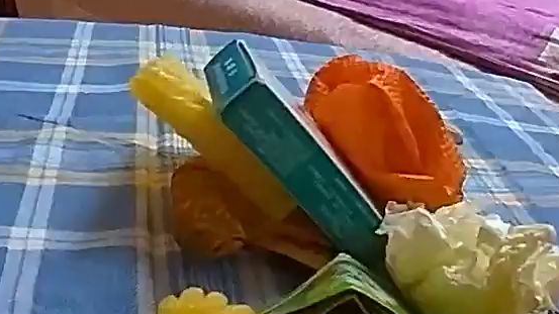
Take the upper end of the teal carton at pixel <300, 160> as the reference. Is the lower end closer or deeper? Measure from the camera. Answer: Deeper
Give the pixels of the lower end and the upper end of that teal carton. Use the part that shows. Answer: <386, 265> and <209, 59>
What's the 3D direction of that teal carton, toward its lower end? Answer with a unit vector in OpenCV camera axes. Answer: (0.62, 0.70, 0.35)
